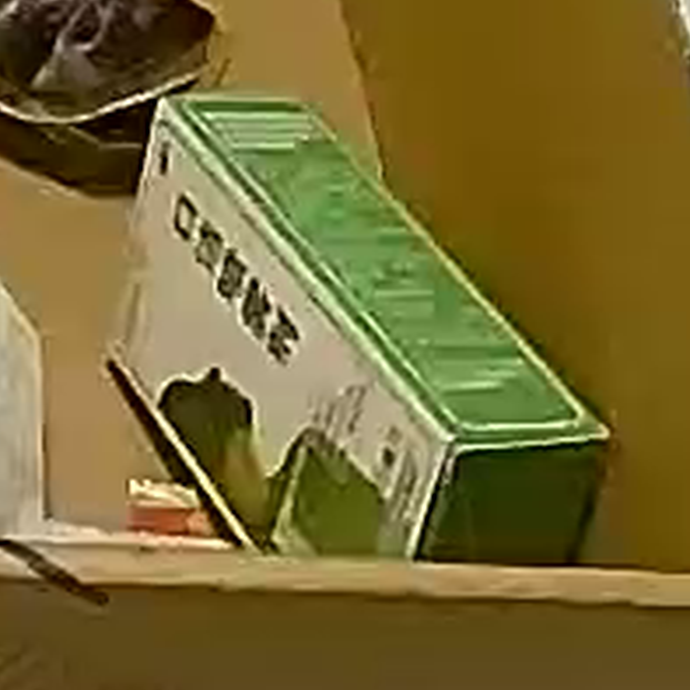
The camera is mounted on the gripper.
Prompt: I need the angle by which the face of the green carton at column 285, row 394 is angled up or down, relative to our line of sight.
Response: down by 4°

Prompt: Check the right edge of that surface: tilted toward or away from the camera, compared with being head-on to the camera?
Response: toward the camera

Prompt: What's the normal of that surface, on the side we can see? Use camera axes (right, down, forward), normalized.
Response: (-0.86, 0.02, -0.52)

